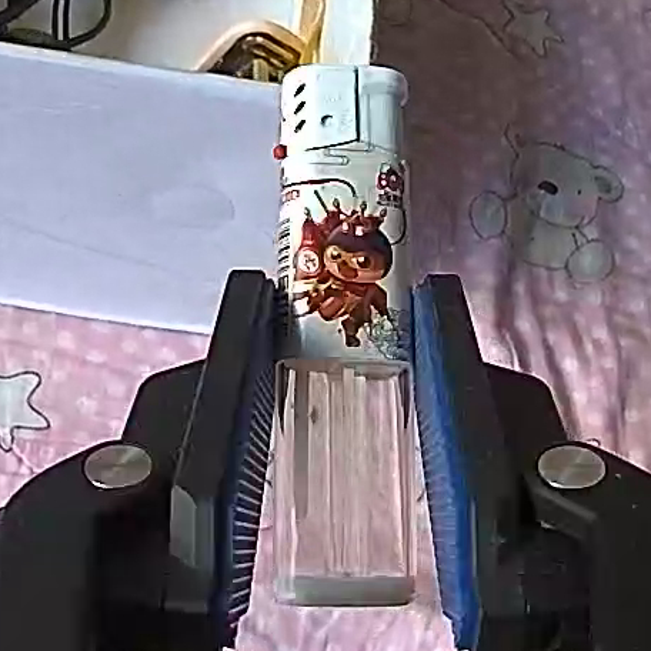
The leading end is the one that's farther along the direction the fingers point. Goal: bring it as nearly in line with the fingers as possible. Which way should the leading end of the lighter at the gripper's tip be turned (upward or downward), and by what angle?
turn it downward by 43 degrees
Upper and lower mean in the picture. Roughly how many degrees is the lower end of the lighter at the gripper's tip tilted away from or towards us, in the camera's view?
towards us by 16 degrees
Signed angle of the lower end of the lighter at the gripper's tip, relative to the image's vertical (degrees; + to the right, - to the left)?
0
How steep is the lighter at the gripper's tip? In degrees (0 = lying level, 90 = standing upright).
6 degrees
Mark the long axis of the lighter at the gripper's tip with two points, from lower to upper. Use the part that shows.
342,605 and 344,66
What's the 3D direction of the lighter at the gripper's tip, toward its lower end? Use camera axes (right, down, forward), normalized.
(-0.01, 0.96, -0.26)
